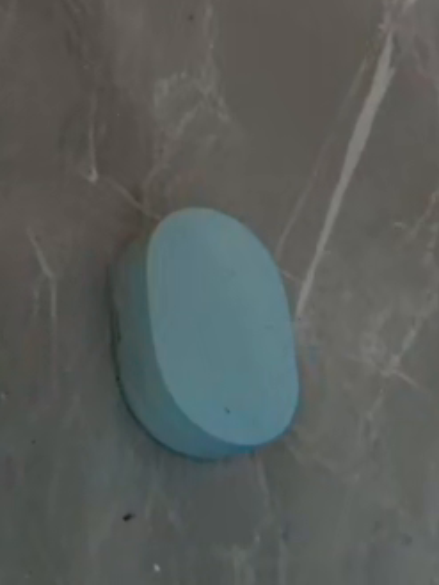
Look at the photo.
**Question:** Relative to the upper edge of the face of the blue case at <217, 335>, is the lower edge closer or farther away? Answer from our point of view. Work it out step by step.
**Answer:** Normal (right, down, forward): x=0.53, y=-0.33, z=-0.78
Result: closer

